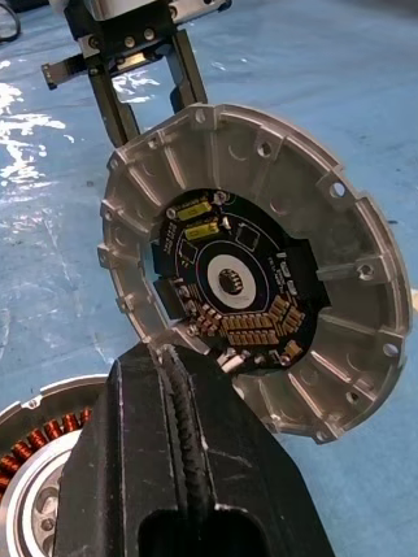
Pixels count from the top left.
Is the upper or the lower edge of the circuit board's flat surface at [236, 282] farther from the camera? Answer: the lower edge
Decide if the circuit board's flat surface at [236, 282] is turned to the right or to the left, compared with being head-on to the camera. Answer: to the left
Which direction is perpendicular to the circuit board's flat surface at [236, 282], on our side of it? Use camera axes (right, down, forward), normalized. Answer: x=-0.62, y=0.39, z=-0.68
